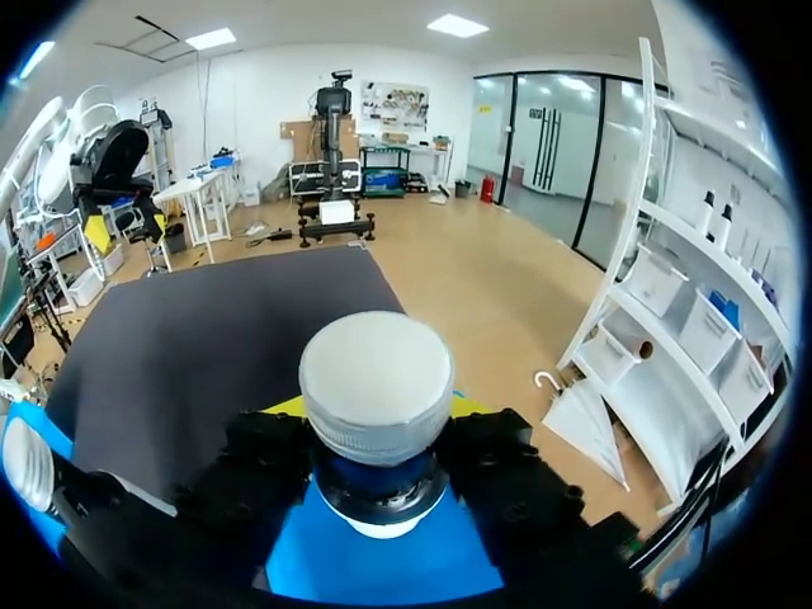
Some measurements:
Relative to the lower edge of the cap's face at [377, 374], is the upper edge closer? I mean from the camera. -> No.
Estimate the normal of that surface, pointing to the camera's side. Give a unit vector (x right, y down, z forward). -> (0.05, -0.72, -0.69)
